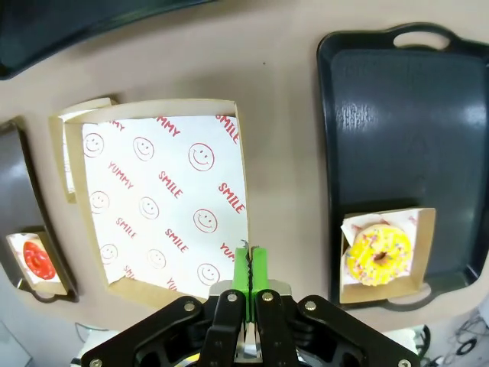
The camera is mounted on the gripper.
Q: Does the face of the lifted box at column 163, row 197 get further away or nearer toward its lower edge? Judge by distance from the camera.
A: Further away
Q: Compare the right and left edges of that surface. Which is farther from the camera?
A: Left
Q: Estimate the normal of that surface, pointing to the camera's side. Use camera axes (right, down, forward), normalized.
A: x=-0.23, y=0.30, z=-0.93
